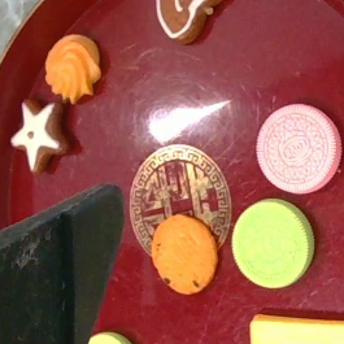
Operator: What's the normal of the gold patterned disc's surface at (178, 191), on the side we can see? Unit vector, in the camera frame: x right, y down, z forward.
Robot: [-0.61, 0.01, -0.79]
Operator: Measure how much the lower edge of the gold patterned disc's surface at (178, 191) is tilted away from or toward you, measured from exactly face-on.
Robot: 3° away
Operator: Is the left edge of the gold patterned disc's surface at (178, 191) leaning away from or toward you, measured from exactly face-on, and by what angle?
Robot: 37° away
